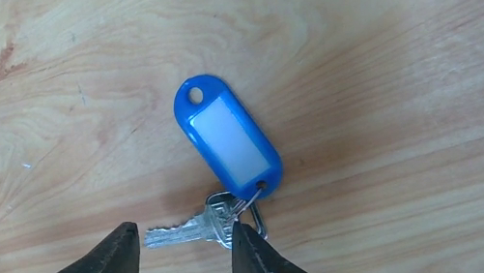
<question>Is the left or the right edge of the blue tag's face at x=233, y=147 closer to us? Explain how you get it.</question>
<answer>Normal (right, down, forward): [-0.22, 0.19, -0.96]
Result: The right edge</answer>
